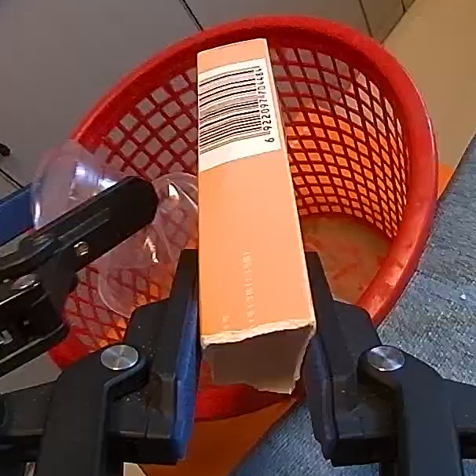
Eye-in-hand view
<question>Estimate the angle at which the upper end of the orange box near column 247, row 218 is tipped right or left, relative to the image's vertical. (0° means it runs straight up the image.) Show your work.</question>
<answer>Ends: upper column 233, row 40; lower column 261, row 396
Result: 4 deg left</answer>
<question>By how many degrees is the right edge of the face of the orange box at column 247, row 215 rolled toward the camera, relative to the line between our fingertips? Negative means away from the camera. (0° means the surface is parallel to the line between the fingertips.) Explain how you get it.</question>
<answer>Normal (right, down, forward): [-0.22, -0.55, -0.80]
Line between the fingertips: [1.00, 0.00, -0.01]
Result: 13</answer>
